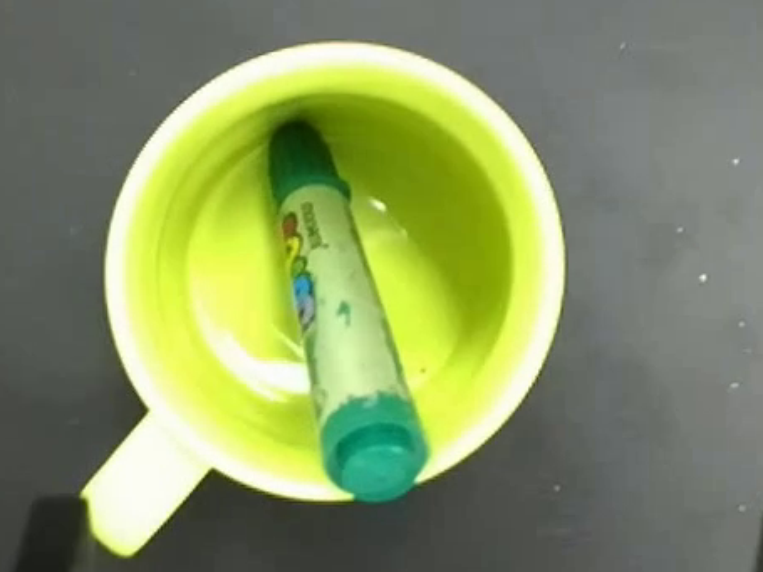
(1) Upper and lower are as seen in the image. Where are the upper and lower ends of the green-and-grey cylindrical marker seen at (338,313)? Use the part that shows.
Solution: (290,122) and (385,500)
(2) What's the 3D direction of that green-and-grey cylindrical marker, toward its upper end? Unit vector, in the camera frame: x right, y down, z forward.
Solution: [-0.18, -0.58, 0.79]
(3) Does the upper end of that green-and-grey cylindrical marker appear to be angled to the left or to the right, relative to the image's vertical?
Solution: to the left
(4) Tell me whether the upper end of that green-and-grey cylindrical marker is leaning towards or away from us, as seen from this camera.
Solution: away from us
